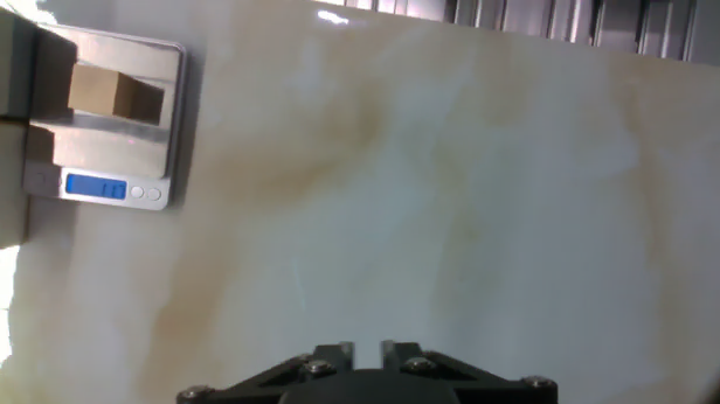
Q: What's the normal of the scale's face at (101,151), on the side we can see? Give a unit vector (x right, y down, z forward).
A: x=0.04, y=0.06, z=-1.00
